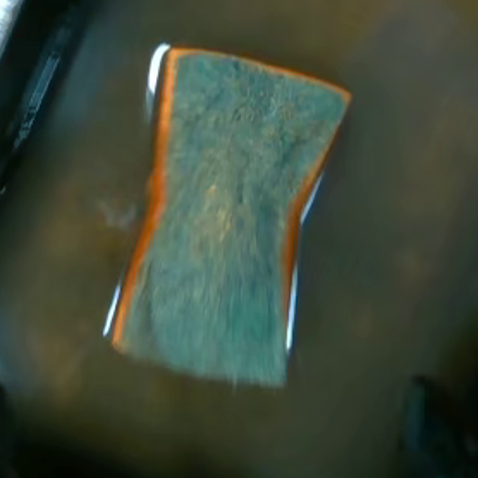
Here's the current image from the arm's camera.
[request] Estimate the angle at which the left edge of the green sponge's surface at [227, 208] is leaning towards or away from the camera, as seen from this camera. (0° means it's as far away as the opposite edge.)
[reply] 2 degrees away from the camera
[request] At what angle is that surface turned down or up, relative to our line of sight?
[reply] 11 degrees down
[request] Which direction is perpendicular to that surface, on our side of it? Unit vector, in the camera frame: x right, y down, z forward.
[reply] [-0.01, 0.25, -0.97]
